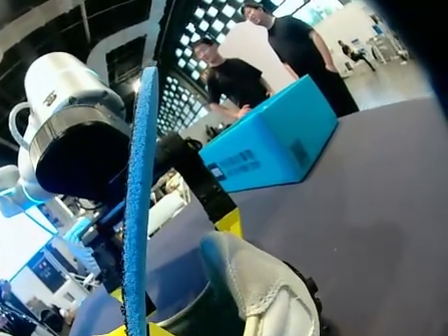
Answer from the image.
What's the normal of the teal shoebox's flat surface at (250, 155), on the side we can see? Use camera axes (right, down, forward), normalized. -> [-0.63, 0.58, -0.51]
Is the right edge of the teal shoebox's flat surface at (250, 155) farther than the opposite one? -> nope
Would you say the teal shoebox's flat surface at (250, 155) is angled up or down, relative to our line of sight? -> down
